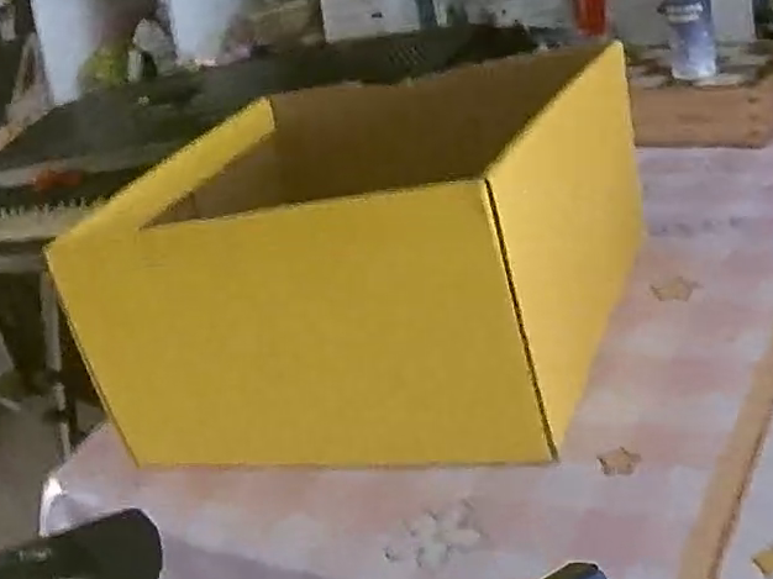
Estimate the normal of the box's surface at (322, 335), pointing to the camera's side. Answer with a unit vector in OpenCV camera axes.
[-0.39, 0.48, -0.78]

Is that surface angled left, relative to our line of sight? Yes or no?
yes

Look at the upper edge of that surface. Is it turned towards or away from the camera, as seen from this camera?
towards the camera

